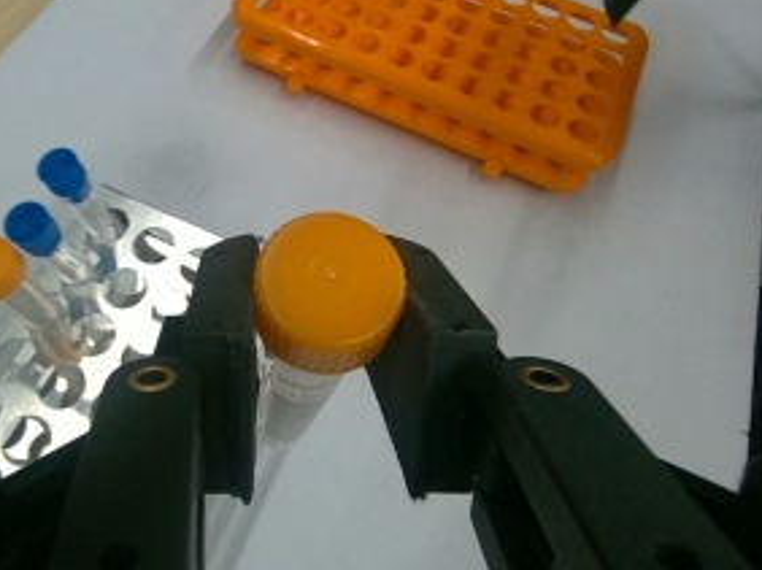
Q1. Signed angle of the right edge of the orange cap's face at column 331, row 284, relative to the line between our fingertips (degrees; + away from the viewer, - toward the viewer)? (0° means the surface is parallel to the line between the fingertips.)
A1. -1

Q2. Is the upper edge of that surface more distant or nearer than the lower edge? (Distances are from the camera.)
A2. more distant

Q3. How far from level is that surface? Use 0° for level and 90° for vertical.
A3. 3 degrees

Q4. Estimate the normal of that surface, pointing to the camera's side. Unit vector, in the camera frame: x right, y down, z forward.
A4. [0.16, -0.42, -0.90]

